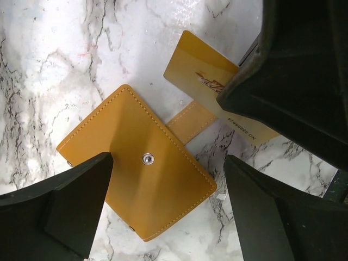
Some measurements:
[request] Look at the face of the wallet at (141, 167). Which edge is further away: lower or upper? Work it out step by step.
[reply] Normal (right, down, forward): [-0.05, 0.21, -0.98]
Result: lower
